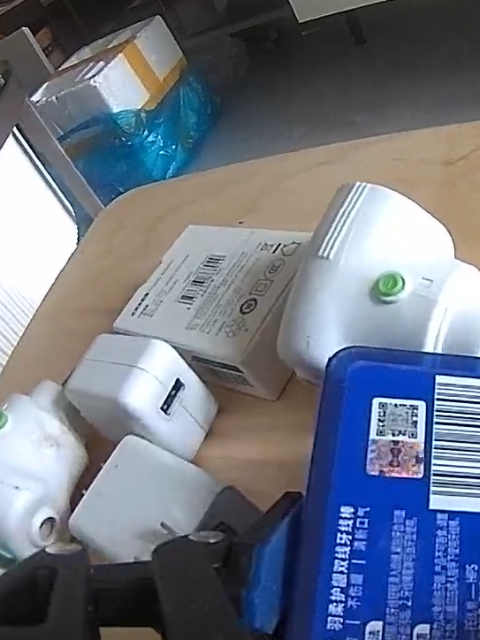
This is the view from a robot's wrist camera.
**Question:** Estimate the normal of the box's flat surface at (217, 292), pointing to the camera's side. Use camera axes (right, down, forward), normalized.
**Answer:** x=-0.49, y=-0.62, z=-0.62

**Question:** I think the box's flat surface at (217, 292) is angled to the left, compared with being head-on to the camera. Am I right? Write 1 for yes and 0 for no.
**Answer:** 1

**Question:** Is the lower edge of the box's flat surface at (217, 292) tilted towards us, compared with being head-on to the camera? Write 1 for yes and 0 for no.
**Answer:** 1

